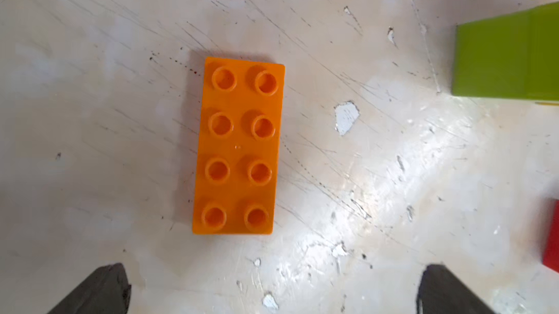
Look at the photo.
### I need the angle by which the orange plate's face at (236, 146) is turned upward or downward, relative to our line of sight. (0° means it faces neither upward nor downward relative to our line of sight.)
Downward by 8°.

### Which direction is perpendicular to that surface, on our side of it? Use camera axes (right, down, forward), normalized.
(0.22, 0.17, -0.96)

